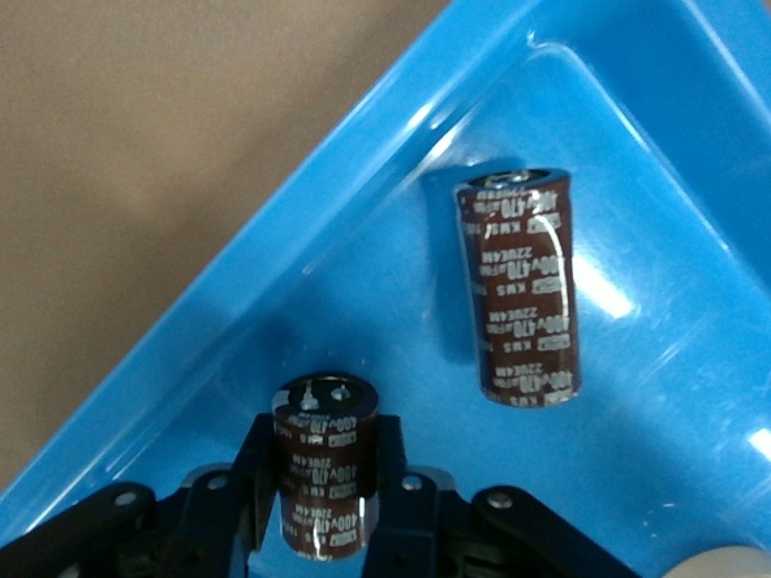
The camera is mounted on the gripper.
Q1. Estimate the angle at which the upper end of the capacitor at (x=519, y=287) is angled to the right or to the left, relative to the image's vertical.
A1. 6° left

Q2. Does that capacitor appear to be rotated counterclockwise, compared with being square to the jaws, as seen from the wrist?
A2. yes

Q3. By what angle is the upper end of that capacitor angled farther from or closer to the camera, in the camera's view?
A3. 24° closer

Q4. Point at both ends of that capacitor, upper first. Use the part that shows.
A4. (x=506, y=171) and (x=533, y=406)

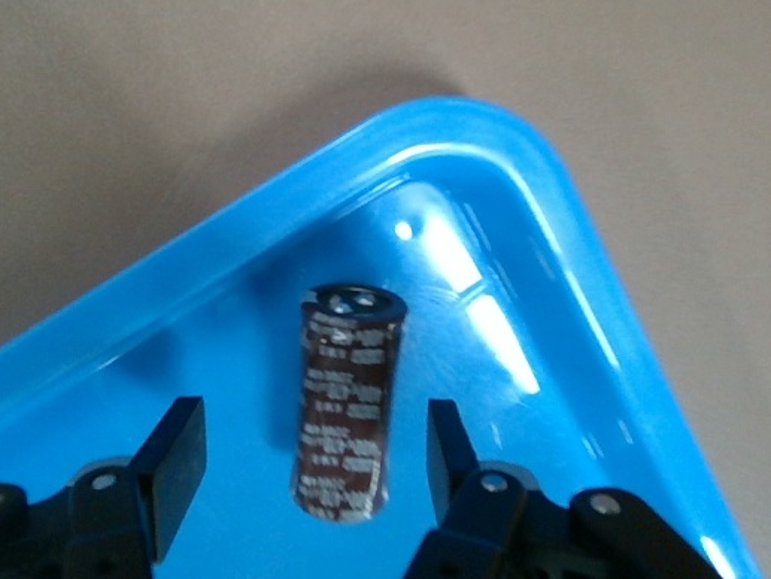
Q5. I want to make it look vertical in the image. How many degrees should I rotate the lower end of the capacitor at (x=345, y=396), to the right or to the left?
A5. turn it 4° right

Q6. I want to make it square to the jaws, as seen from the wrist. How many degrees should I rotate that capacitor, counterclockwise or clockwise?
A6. turn it 4° CCW

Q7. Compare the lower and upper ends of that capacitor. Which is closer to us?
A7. upper

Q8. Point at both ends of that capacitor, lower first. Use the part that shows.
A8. (x=337, y=521) and (x=352, y=284)

